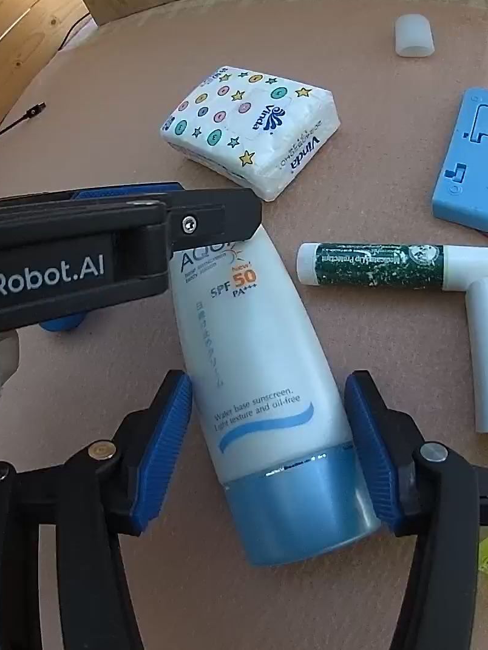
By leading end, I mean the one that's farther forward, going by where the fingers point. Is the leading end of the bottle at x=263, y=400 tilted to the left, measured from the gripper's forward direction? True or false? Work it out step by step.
Ends: upper x=213, y=241; lower x=316, y=554
Axis, lower to upper (right, down, forward): (-0.26, -0.82, 0.51)
Fingers: (0.06, -0.36, 0.93)
Result: true

